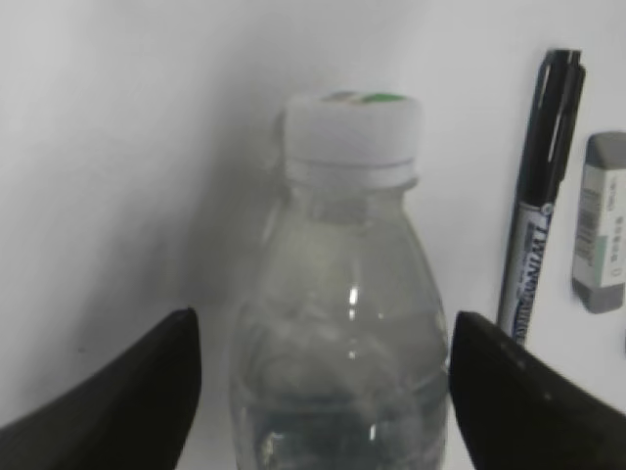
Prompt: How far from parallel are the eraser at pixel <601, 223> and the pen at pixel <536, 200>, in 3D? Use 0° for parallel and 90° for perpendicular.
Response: 10°

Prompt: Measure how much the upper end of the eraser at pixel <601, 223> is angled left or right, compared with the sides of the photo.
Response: 4° right

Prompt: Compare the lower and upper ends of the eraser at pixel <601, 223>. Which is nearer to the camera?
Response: upper

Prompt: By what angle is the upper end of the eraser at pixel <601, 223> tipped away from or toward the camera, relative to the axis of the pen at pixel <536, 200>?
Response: 6° toward

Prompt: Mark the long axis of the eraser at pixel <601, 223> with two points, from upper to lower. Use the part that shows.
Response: <607, 132> and <595, 313>

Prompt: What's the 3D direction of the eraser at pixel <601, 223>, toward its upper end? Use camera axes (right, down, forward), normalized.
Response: x=-0.14, y=-0.92, z=-0.37

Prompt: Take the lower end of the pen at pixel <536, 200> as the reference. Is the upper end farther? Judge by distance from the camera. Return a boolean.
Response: false

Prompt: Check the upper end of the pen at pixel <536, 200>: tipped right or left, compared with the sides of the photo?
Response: right

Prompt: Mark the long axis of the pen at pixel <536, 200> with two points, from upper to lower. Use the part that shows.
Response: <565, 50> and <509, 341>

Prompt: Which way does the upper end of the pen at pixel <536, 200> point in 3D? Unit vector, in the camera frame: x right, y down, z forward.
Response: x=0.03, y=-0.93, z=-0.36

